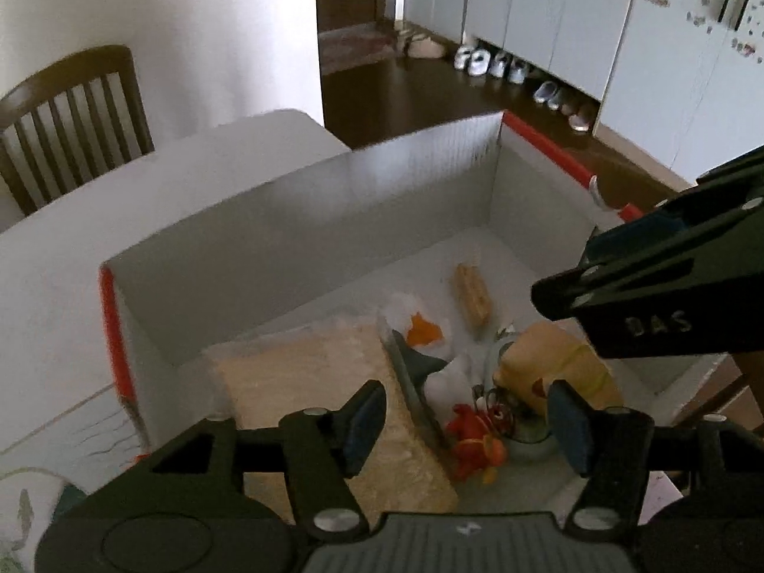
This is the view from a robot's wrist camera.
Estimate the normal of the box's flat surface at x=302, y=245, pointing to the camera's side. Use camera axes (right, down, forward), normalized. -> (0.50, 0.64, -0.59)
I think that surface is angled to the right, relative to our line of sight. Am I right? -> Yes.
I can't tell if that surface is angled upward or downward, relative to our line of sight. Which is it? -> Down.
